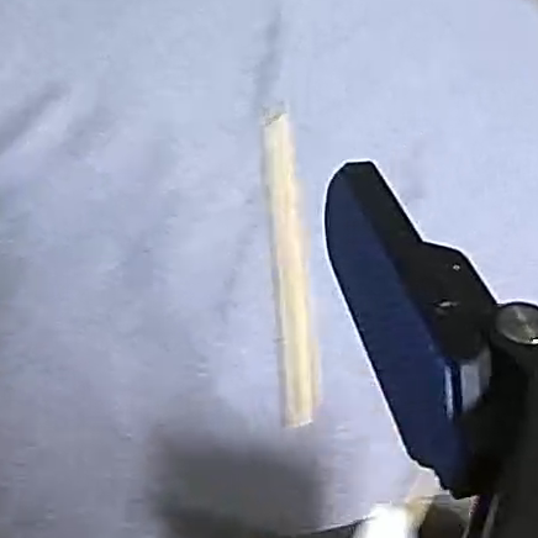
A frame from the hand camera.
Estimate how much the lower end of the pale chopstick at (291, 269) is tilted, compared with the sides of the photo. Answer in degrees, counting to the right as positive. 6
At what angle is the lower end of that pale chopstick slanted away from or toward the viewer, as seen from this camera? Toward the viewer by 24 degrees
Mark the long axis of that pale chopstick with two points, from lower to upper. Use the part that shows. (304, 426) and (272, 111)
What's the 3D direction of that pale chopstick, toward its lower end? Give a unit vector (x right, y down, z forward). (0.09, 0.91, -0.40)
